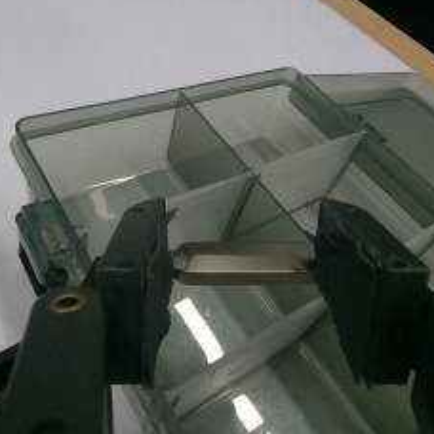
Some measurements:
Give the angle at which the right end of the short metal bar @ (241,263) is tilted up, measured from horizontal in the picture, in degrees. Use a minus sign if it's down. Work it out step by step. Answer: Ends: right (313,263); left (172,263)
Result: 0
